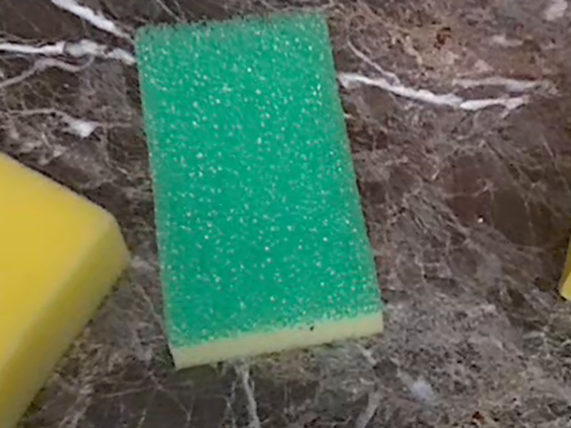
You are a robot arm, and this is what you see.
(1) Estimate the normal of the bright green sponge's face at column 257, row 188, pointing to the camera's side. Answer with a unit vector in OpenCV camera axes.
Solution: x=-0.01, y=-0.48, z=-0.87
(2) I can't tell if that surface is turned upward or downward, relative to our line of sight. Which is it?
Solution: Up.
